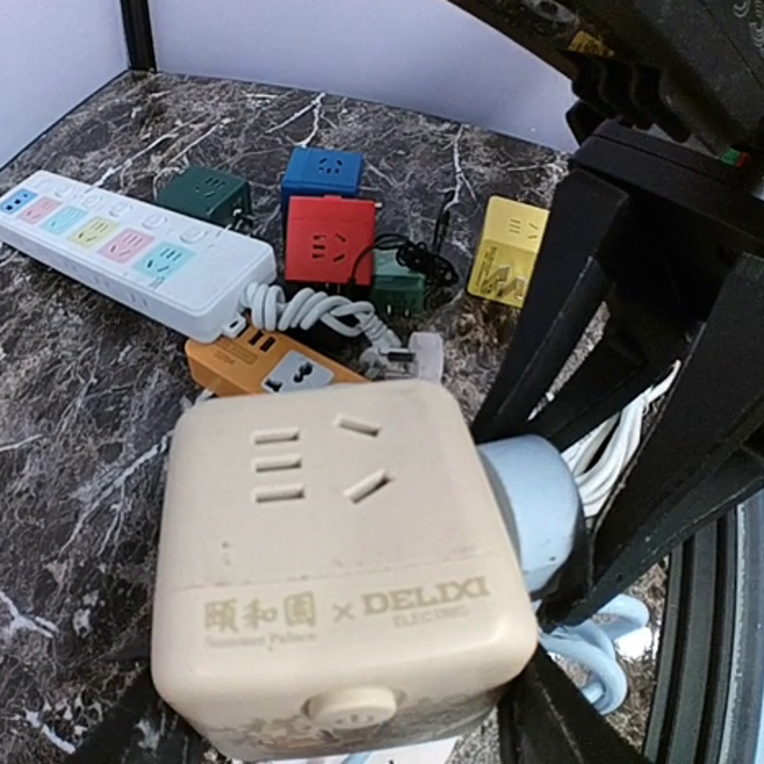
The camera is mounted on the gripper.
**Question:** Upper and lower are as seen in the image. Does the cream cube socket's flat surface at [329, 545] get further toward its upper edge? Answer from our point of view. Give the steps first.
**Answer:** Normal (right, down, forward): (0.04, -0.73, -0.68)
Result: Yep

